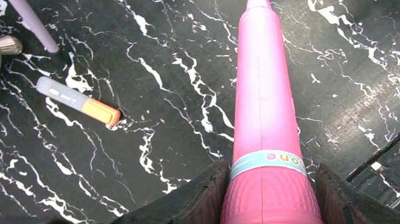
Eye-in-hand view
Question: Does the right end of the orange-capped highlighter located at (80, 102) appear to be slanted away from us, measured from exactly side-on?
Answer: no

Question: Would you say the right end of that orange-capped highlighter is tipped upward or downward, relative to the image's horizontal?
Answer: down

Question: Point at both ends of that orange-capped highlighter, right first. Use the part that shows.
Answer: (118, 120) and (37, 81)

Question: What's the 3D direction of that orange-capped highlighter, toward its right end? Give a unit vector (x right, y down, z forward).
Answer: [0.86, 0.42, -0.29]

